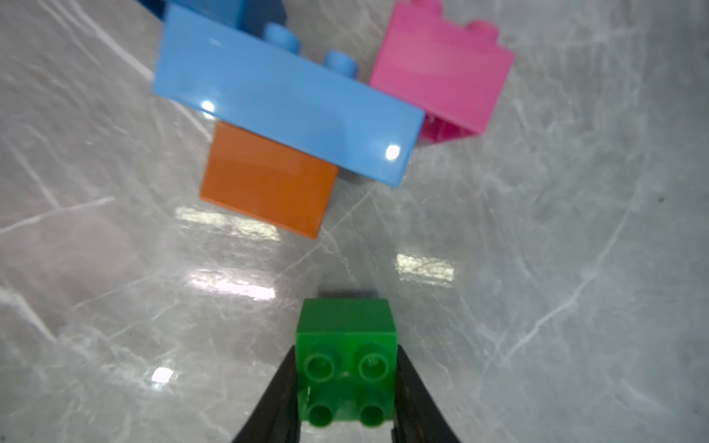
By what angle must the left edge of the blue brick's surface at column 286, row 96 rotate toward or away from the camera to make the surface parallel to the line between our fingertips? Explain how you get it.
Normal (right, down, forward): x=0.07, y=0.19, z=-0.98
Line between the fingertips: x=1.00, y=0.01, z=0.02
Result: turn it 3° away from the camera

